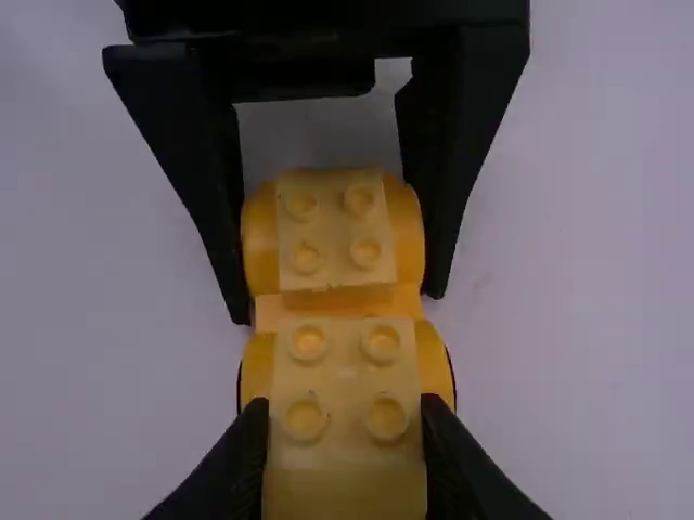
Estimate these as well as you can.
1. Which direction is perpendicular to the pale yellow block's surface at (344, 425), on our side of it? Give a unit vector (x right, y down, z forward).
x=0.00, y=-0.53, z=-0.84
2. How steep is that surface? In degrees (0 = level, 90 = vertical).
9°.
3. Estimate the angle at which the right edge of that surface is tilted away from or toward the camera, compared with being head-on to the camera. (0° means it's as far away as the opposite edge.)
Toward the camera by 1°.
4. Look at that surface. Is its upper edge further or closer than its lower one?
Further.
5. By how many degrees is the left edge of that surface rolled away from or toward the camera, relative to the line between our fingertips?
Toward the camera by 1°.
